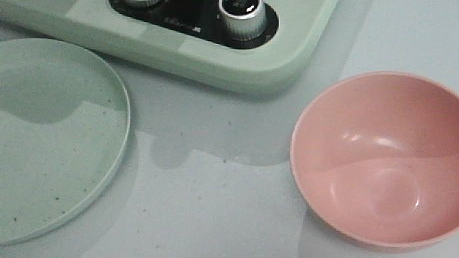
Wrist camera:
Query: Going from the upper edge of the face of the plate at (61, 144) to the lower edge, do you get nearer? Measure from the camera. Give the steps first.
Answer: Normal (right, down, forward): (-0.15, -0.57, -0.81)
Result: yes
